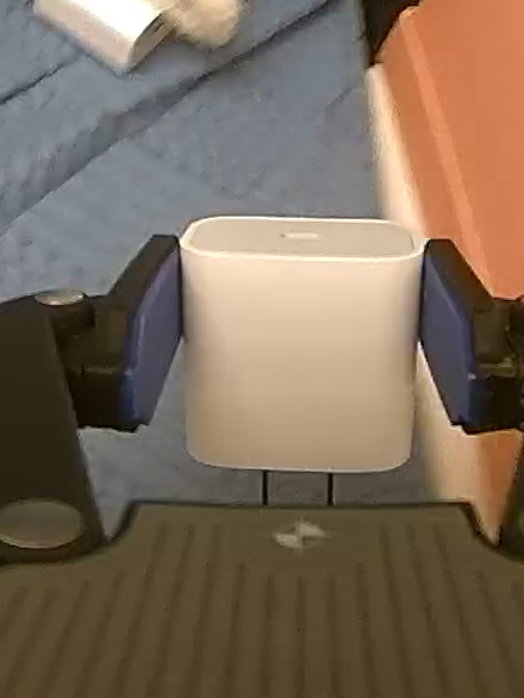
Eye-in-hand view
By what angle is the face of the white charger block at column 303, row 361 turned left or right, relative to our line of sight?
left by 3 deg
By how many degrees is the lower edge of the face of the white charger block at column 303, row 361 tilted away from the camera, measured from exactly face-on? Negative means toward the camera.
15
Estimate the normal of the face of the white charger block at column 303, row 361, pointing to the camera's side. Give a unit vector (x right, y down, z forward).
(-0.09, 0.25, -0.96)
